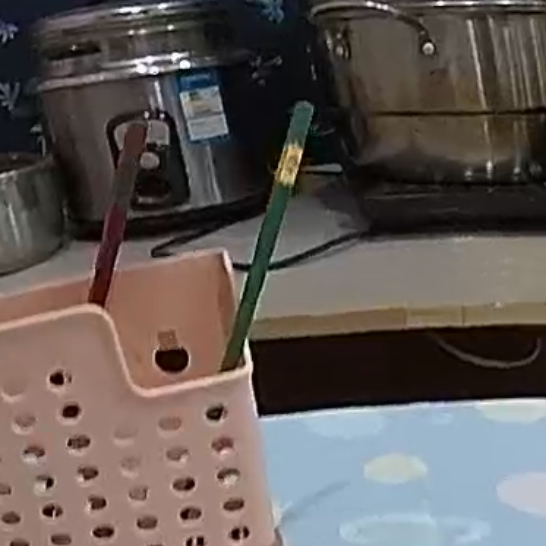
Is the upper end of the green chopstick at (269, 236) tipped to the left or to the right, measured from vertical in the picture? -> Right
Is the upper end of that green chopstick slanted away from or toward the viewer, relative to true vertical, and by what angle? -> Away by 20 degrees
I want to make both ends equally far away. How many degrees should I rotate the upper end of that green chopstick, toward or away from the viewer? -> Turn it toward the viewer by 7 degrees
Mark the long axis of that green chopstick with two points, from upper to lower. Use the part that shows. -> (307, 100) and (228, 373)
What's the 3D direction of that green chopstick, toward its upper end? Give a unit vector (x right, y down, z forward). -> x=0.30, y=-0.95, z=0.08
